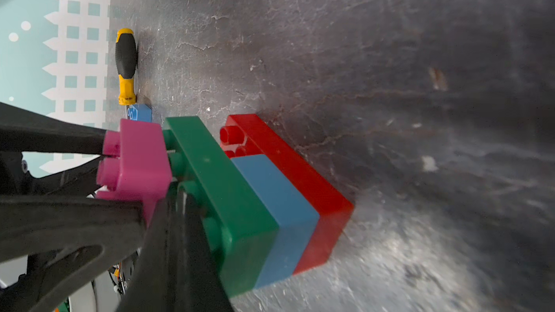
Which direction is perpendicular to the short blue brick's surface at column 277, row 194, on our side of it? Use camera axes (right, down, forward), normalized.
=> (0.37, -0.78, -0.51)
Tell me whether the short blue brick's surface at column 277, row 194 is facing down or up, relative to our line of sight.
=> up
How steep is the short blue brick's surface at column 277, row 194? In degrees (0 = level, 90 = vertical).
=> 89 deg
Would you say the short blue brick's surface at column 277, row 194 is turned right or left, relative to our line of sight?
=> right
